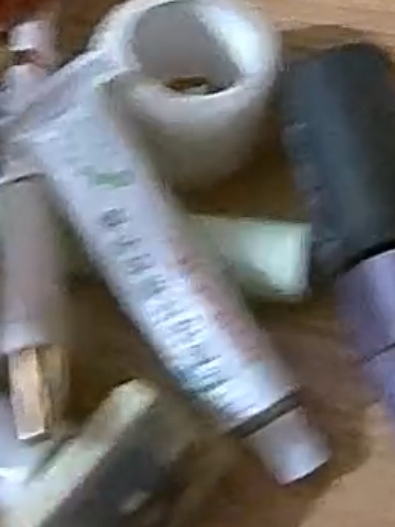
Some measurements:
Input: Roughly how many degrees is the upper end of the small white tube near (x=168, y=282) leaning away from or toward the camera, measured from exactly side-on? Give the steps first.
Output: Ends: upper (x=39, y=81); lower (x=310, y=473)
Axis, lower to upper (right, down, forward): x=-0.55, y=-0.81, z=0.20
Result: Away by 12 deg
